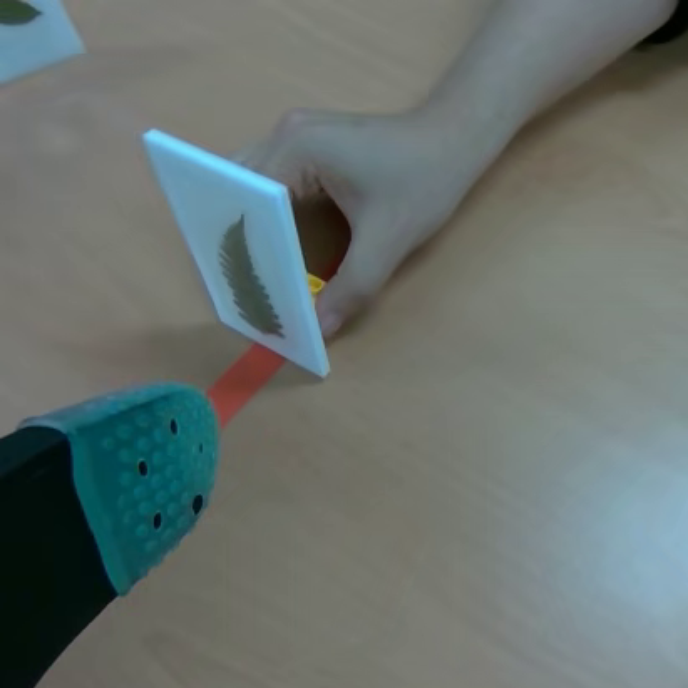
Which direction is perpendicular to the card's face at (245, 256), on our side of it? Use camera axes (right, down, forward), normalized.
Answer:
(-0.59, 0.67, -0.45)
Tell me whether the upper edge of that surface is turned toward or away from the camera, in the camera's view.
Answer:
toward
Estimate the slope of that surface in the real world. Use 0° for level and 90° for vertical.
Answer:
83°
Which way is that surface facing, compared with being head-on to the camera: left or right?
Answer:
left
